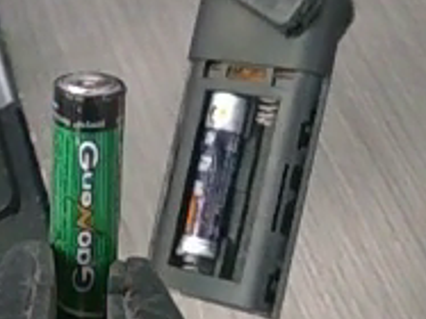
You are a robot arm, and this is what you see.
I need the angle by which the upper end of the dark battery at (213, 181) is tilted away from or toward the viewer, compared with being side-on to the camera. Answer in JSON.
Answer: {"direction": "away", "degrees": 4}
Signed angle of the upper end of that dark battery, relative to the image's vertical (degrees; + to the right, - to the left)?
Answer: 11
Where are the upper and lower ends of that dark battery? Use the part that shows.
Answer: (230, 92) and (196, 270)
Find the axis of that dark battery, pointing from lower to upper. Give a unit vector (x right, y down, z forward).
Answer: x=0.19, y=-0.98, z=0.09
